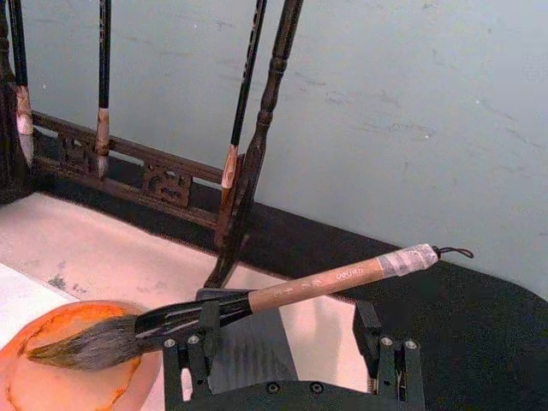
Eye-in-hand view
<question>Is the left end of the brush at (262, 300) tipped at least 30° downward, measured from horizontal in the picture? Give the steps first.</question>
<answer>Ends: left (28, 363); right (468, 244)
Result: no</answer>
